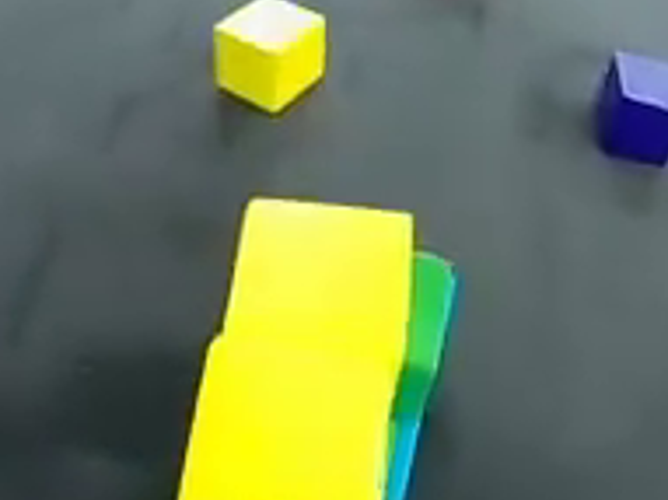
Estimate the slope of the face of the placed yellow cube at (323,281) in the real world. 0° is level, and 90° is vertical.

0°

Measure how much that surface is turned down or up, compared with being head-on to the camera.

35° up

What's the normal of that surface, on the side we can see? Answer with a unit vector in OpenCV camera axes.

[0.06, -0.61, -0.79]

